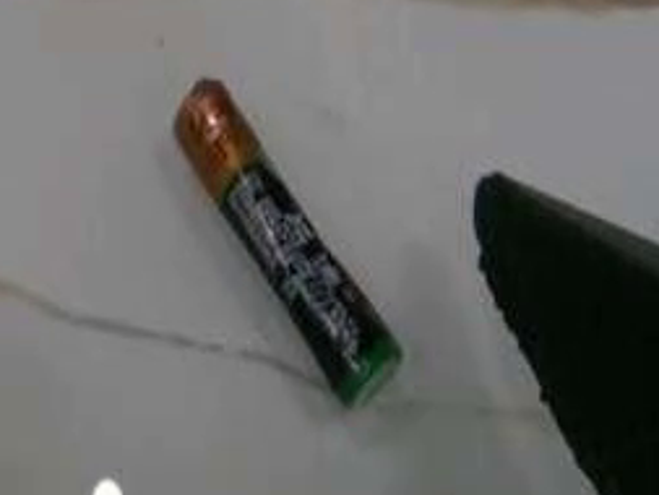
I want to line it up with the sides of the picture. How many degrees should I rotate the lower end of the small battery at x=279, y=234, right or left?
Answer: turn it 34° left
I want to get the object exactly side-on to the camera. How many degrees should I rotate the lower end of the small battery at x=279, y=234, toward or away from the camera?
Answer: turn it 20° away from the camera
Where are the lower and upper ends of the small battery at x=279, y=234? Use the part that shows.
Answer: x=380, y=385 and x=185, y=94
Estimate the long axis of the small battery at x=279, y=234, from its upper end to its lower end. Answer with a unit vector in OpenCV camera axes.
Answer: (0.63, 0.72, -0.30)
